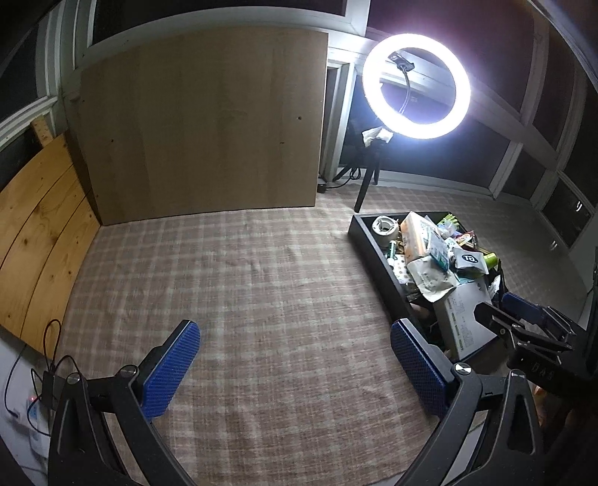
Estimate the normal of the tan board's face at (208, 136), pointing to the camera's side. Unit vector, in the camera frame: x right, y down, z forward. x=0.20, y=0.55, z=-0.81
